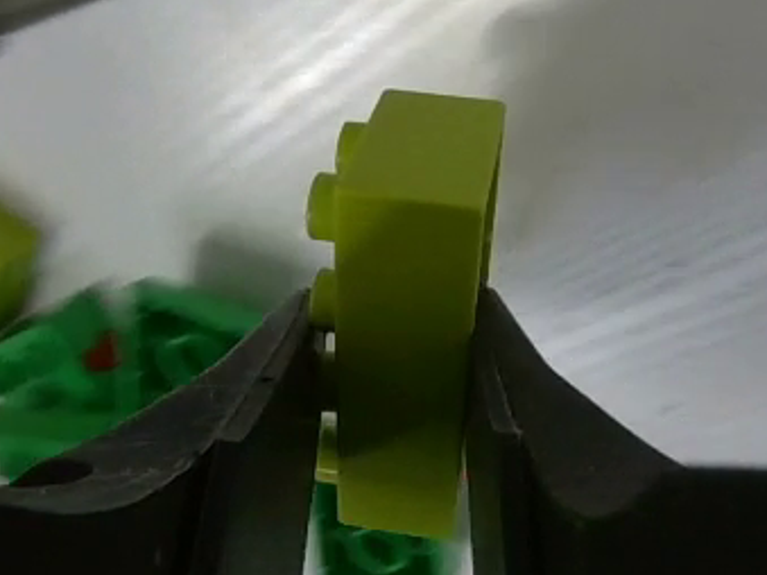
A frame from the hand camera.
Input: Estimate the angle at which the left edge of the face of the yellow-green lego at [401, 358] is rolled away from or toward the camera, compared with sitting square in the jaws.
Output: 7° away from the camera.
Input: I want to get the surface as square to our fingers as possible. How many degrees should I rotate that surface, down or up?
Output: Turn it 18° down.
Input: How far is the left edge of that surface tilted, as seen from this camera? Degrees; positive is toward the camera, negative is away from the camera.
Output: -12
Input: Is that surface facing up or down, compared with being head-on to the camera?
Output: Down.
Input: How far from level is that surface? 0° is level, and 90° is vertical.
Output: 12°.
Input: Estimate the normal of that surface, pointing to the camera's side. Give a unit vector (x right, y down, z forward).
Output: [-0.18, 0.60, -0.78]
